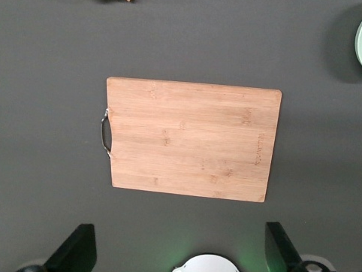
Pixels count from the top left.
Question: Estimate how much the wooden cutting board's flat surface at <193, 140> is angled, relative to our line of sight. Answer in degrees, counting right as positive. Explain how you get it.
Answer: Normal (right, down, forward): [-0.16, 0.35, -0.92]
Result: -7

